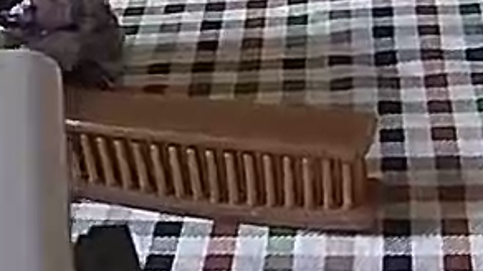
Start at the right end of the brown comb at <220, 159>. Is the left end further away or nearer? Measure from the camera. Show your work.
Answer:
Ends: left <58, 138>; right <382, 178>
Axis, right to left (right, down, forward): (-0.96, -0.12, 0.26)
Result: further away
